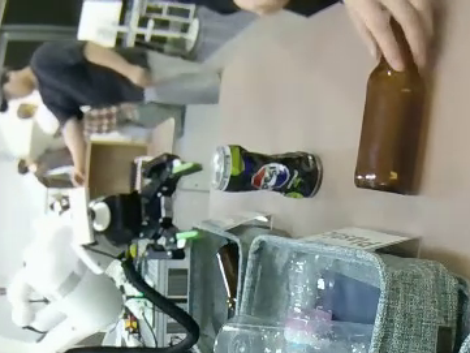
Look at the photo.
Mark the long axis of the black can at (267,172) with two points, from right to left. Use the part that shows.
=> (322,177) and (212,168)
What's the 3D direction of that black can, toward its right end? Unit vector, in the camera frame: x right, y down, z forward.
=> [0.96, 0.07, 0.26]
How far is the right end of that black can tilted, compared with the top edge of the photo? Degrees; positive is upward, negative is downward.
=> -5
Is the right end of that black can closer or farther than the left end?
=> farther
